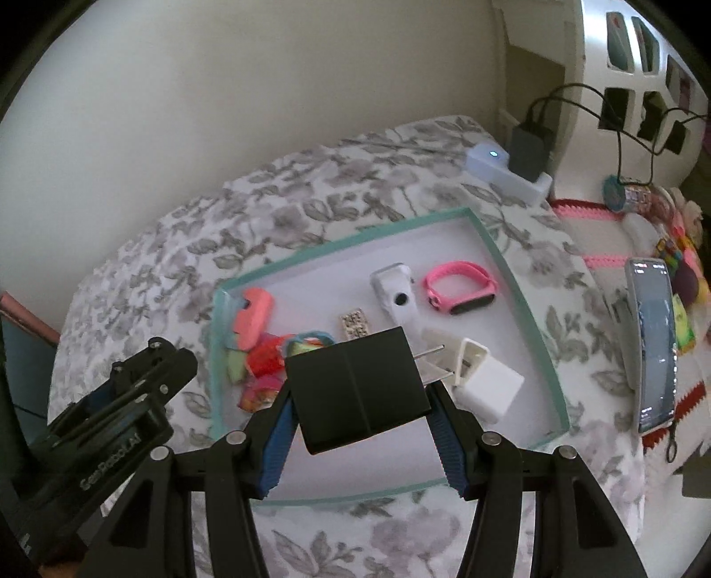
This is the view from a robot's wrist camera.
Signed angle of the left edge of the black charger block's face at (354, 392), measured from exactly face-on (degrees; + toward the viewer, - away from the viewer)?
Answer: -5
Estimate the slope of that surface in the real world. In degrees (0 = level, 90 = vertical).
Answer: 10 deg
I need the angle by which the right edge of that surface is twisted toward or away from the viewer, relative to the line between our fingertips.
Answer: Toward by 4 deg
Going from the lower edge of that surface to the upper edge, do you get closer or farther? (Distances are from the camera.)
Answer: Farther
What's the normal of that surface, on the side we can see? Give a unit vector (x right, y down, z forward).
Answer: x=-0.08, y=-0.52, z=-0.85
